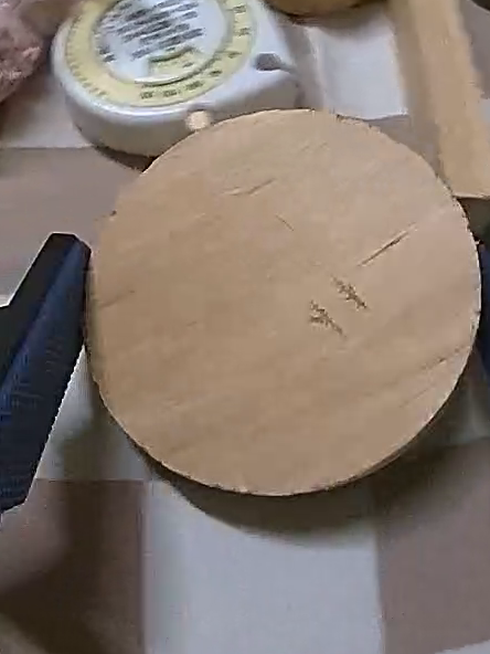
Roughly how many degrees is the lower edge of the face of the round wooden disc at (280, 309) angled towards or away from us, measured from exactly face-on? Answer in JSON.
{"direction": "towards", "degrees": 12}

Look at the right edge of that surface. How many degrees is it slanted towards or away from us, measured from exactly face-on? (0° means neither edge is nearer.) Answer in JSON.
{"direction": "towards", "degrees": 10}

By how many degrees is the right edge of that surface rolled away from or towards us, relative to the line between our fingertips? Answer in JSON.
{"direction": "towards", "degrees": 10}

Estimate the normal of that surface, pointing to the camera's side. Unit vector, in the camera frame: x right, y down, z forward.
(-0.22, -0.19, -0.96)

